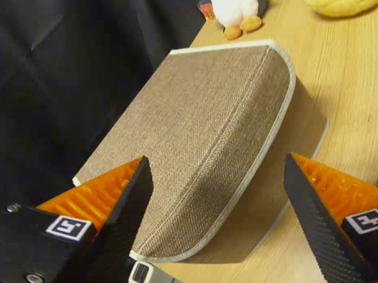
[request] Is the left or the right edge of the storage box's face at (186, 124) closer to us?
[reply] Right
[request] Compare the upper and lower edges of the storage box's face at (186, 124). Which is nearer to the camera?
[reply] Lower
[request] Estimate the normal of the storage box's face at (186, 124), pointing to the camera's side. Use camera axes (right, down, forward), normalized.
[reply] x=-0.65, y=-0.43, z=-0.63
